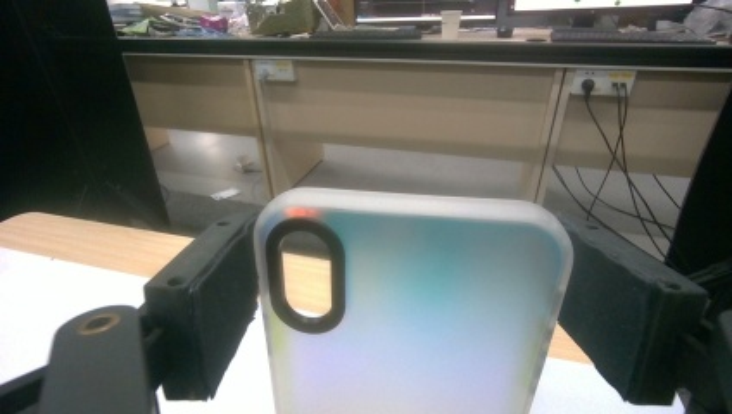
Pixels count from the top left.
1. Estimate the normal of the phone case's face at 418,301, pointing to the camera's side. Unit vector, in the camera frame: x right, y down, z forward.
[-0.07, 0.35, -0.93]
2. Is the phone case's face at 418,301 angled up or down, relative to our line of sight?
Down.
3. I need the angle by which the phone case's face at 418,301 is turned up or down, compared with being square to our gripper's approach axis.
3° down.
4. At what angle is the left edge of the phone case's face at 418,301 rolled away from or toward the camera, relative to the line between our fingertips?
4° away from the camera.
